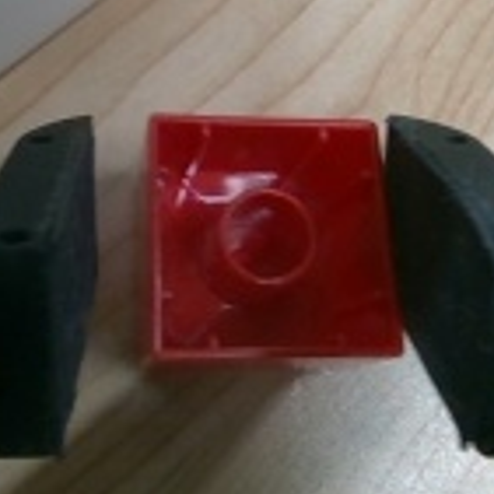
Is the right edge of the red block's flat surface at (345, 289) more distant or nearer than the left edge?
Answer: More distant
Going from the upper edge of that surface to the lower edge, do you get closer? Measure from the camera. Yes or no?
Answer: Yes
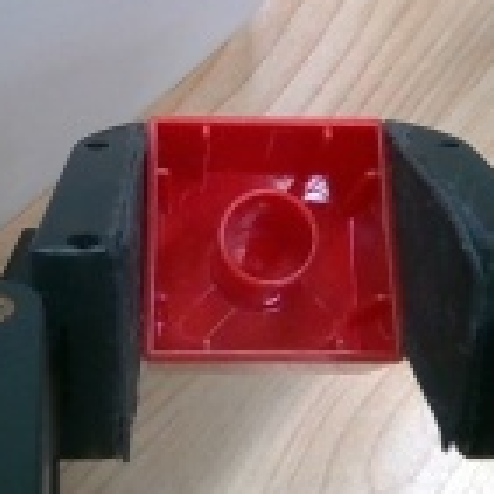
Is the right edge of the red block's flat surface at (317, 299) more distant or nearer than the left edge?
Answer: More distant
